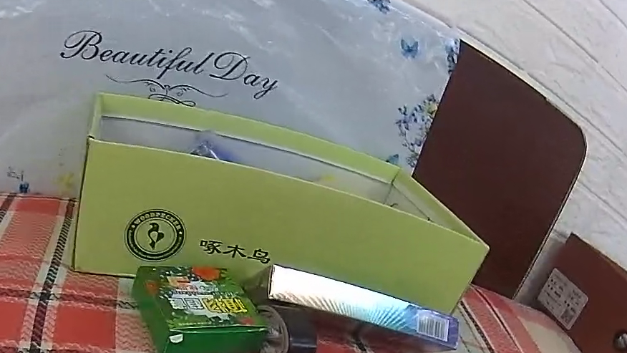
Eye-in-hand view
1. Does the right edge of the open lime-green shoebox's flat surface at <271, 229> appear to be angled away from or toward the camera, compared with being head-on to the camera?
away
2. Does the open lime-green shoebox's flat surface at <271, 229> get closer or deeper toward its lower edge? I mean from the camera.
deeper
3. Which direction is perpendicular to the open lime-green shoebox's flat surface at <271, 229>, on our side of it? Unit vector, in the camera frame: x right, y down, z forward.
(0.28, 0.35, -0.89)
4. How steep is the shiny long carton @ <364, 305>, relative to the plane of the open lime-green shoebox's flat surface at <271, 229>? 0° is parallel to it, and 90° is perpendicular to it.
3 deg
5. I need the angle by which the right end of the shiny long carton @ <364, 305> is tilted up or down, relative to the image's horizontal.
18 deg down
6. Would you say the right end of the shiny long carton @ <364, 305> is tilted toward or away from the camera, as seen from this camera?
away
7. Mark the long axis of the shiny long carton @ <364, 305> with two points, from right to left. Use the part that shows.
<458, 339> and <268, 277>
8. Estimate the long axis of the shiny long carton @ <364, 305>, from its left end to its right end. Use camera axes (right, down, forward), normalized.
(0.89, 0.30, 0.35)
